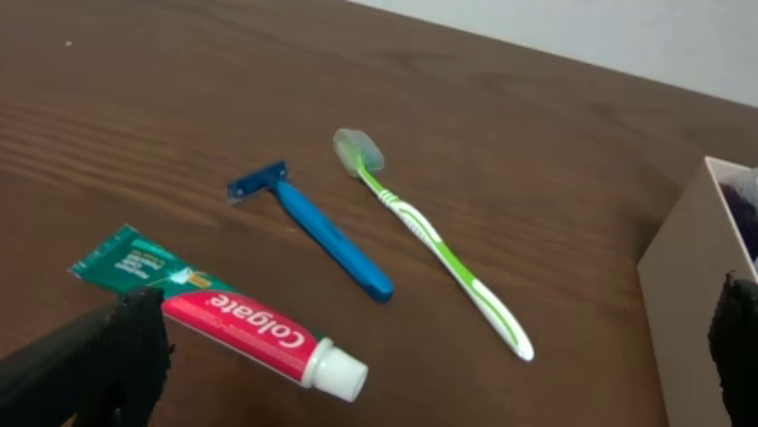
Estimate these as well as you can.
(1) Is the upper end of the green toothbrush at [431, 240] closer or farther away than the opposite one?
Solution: Farther away
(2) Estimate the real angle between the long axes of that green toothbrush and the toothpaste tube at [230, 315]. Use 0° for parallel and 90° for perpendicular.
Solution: 26°
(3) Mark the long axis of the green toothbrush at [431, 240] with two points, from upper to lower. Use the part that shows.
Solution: [335, 133] and [534, 356]
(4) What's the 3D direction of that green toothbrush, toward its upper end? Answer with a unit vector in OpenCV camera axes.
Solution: [-0.55, -0.64, 0.53]
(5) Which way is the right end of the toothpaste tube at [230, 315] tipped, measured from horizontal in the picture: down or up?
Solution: Down
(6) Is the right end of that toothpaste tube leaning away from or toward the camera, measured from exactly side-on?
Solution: Toward the camera
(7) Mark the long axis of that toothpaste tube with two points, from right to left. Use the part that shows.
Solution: [359, 390] and [96, 235]
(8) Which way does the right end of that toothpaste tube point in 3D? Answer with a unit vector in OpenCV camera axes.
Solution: [0.86, 0.40, -0.31]
